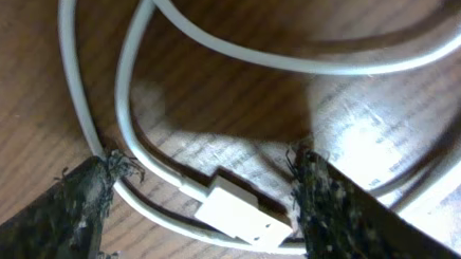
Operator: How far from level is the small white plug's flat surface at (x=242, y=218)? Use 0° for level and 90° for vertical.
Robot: 3°.
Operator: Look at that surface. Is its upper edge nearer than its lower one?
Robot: Yes.
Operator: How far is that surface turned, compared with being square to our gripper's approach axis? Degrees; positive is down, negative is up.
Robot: -1
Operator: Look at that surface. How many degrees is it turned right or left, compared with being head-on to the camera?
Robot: 3° left.
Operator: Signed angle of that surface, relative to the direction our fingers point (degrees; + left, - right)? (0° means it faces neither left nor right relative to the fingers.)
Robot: 8
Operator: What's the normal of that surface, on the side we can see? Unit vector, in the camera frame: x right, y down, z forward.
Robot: (-0.05, 0.55, -0.83)
